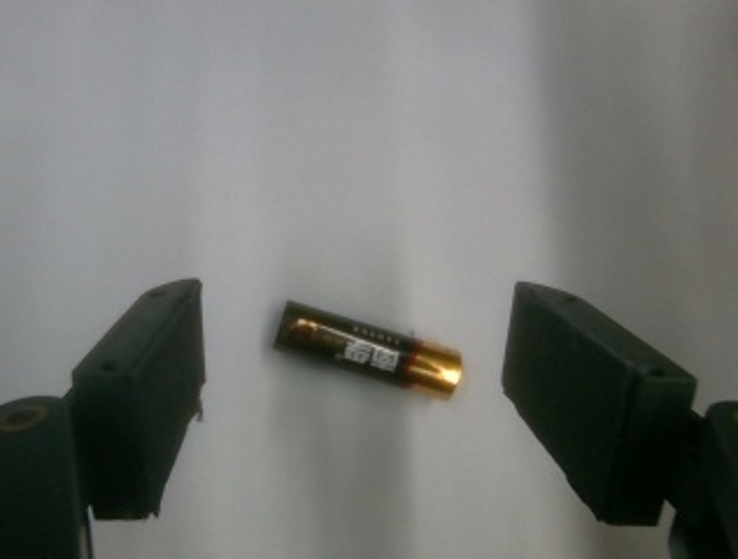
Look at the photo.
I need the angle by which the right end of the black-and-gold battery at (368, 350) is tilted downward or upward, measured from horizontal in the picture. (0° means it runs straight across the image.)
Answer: 17 degrees down
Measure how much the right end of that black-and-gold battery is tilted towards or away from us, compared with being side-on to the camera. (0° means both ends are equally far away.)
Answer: 13 degrees away
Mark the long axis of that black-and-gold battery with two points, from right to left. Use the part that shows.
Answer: (461, 378) and (279, 322)
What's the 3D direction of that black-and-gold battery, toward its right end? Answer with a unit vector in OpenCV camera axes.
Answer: (0.94, 0.30, 0.18)
